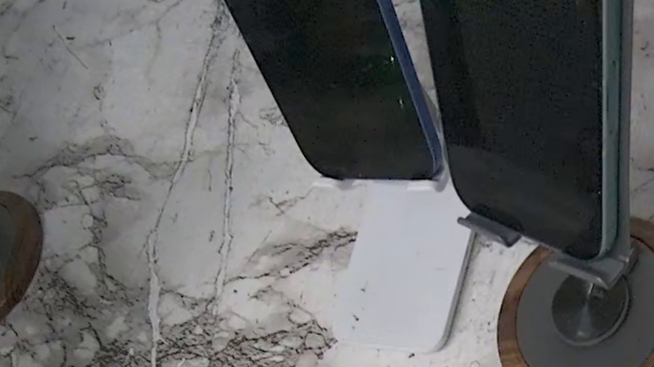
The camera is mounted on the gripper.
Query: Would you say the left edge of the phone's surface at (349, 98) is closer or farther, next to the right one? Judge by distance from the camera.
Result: farther
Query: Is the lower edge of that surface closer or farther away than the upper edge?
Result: farther away
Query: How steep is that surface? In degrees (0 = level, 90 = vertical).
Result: 71°
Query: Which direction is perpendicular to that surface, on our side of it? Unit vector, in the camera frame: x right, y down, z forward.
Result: x=-0.50, y=0.58, z=-0.65
